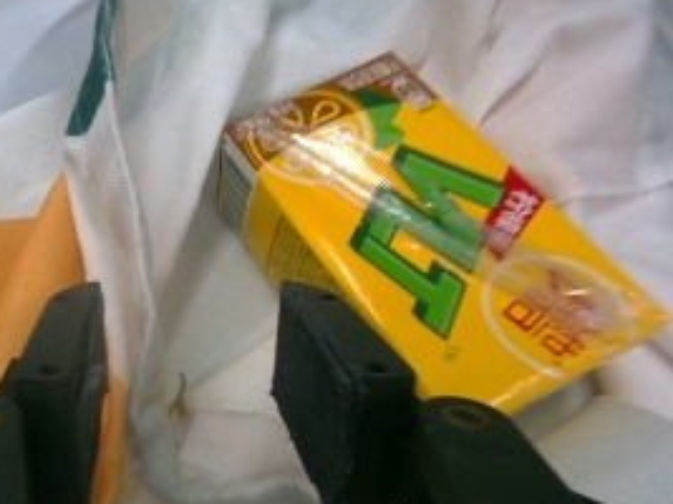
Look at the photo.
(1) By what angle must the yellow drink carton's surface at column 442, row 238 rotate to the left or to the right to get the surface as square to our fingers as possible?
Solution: Turn it 5 degrees to the right
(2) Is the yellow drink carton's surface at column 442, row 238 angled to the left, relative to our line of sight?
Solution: No
